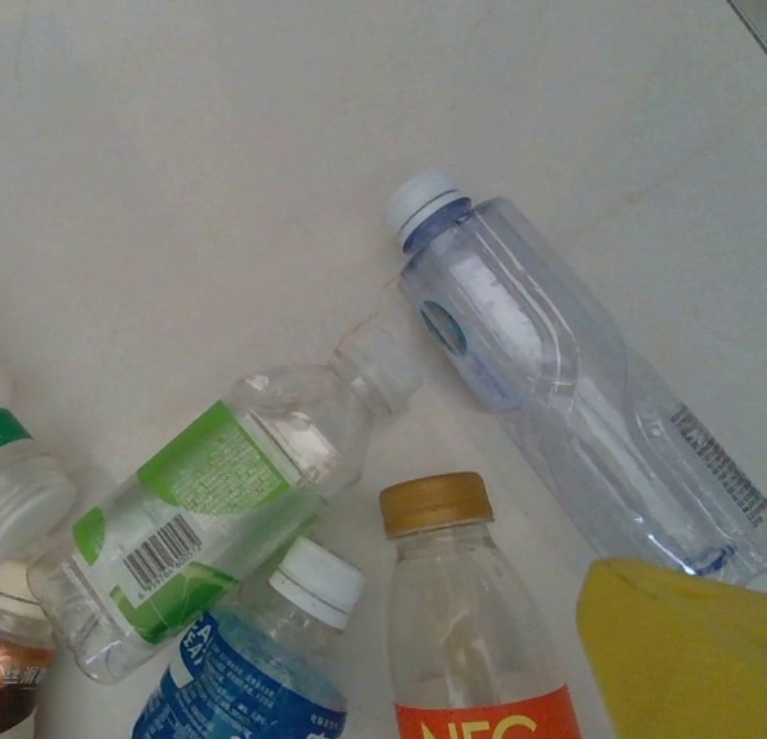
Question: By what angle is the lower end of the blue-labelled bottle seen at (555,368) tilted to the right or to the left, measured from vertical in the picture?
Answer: 40 deg right

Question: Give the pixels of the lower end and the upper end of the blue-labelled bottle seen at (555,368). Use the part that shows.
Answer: (742,592) and (402,187)

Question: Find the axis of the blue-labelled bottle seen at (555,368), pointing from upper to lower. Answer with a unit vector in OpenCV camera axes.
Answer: [0.57, 0.79, -0.20]

